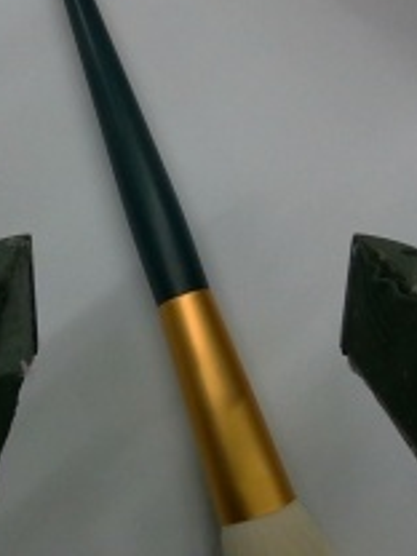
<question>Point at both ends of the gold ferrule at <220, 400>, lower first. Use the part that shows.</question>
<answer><260, 515> and <184, 296></answer>
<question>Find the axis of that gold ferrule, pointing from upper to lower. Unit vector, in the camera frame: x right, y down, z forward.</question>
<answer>[0.33, 0.93, -0.19]</answer>
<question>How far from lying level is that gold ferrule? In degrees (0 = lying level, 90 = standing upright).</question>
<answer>0 deg</answer>
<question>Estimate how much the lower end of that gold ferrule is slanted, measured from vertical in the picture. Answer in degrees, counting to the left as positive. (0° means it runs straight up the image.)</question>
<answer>-19</answer>
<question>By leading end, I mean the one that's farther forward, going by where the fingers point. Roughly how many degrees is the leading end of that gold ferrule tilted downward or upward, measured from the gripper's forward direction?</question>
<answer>55 deg up</answer>
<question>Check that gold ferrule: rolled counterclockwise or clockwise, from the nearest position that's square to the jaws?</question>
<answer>CCW</answer>
